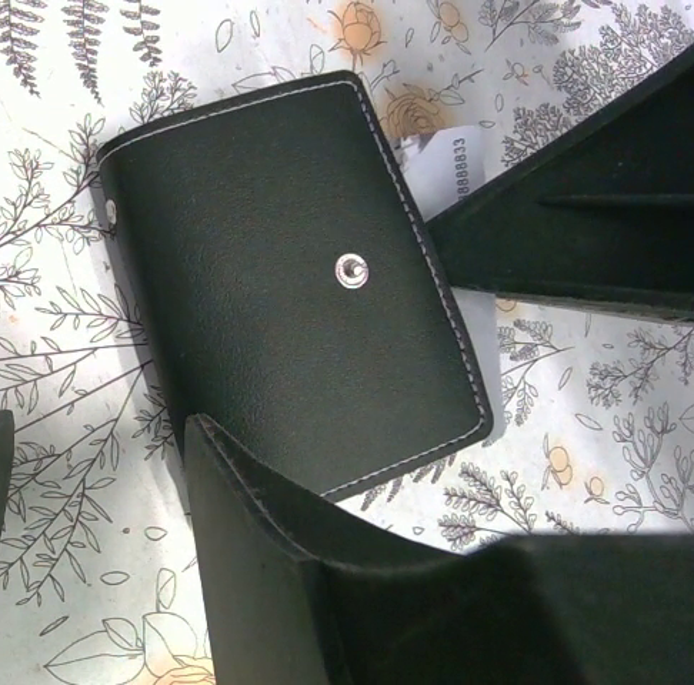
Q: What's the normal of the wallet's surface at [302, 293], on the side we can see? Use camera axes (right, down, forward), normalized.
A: (0.42, -0.12, -0.90)
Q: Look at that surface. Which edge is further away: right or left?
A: right
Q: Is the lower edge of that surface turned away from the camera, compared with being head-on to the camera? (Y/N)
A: N
